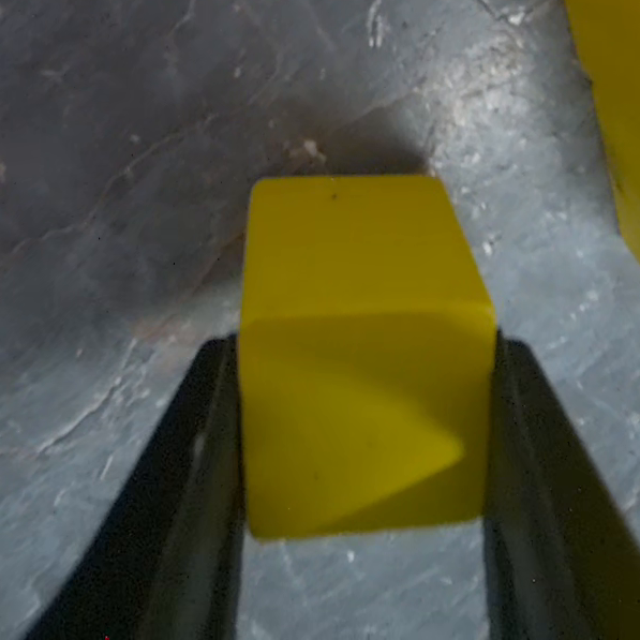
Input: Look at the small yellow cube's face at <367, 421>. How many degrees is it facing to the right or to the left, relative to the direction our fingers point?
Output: 8° to the right
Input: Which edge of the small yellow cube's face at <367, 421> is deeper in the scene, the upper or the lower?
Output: the lower edge
